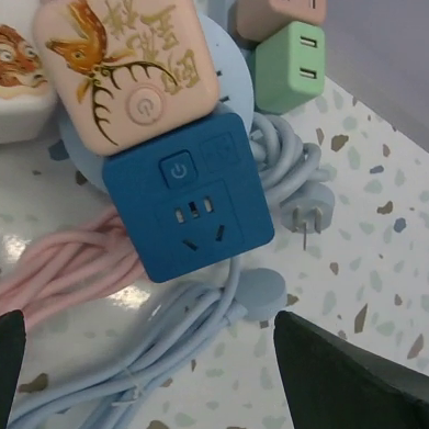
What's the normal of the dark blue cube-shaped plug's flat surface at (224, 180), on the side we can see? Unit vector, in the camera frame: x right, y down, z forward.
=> (0.19, 0.34, -0.92)
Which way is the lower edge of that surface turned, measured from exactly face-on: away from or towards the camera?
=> away from the camera
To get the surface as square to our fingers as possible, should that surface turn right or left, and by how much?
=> turn it left by 4 deg
